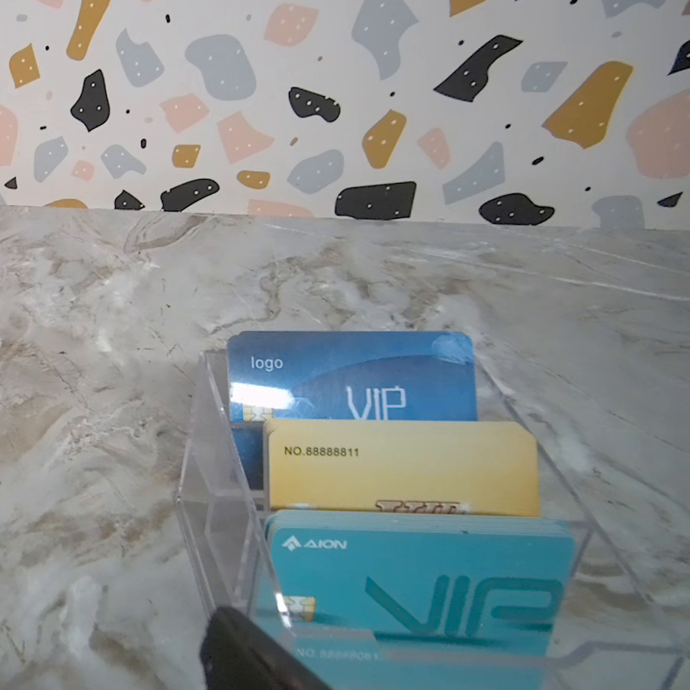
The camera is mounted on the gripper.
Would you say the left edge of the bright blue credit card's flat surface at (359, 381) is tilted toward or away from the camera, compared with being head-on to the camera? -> Toward
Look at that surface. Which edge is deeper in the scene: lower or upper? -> The upper edge
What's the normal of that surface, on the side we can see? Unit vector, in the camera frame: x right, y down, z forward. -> x=0.49, y=-0.34, z=-0.80
